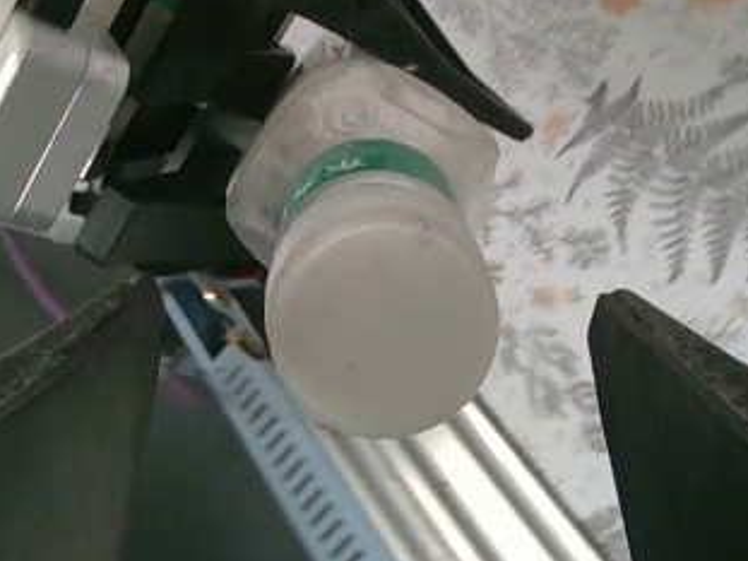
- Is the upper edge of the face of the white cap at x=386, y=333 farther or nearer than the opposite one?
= Nearer
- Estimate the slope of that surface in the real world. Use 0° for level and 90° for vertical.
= 45 degrees
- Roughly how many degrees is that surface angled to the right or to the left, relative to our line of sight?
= 3 degrees right
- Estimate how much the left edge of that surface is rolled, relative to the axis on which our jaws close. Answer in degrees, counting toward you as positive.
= 3
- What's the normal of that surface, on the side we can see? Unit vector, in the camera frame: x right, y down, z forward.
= x=0.04, y=0.26, z=-0.96
